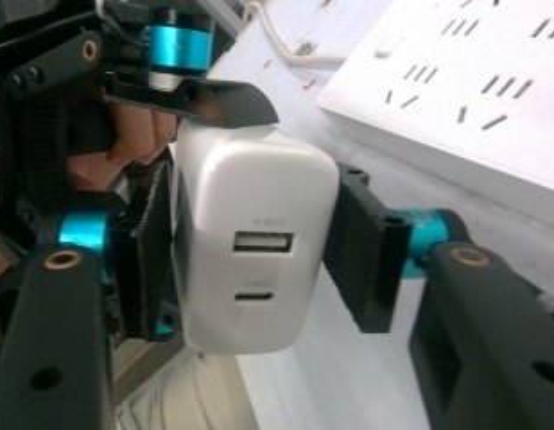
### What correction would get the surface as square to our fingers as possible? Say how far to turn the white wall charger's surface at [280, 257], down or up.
turn it up by 5 degrees

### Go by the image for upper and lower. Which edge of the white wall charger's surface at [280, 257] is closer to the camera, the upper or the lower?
upper

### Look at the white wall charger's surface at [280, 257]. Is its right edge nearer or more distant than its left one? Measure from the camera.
more distant

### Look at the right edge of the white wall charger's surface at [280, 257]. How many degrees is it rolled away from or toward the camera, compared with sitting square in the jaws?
away by 8 degrees

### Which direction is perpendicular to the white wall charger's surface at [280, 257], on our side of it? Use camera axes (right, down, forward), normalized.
[0.28, 0.39, -0.88]

